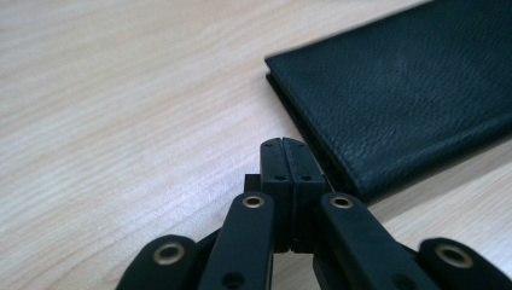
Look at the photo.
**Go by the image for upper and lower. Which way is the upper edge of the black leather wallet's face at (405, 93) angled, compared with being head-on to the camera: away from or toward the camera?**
away

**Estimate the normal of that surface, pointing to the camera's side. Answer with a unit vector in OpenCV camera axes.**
x=-0.09, y=-0.52, z=-0.85

